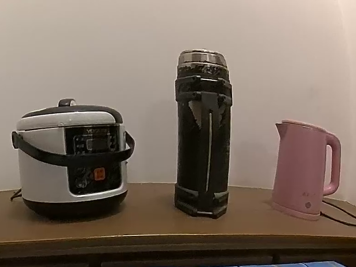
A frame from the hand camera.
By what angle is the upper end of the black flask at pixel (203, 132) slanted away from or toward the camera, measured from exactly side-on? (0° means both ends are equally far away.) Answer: 2 deg away from the camera.
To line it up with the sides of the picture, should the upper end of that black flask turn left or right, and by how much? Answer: Turn it 1 deg right.
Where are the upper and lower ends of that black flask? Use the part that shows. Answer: (198, 49) and (202, 216)
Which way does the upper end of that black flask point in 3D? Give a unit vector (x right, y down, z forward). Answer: [0.00, -1.00, 0.02]
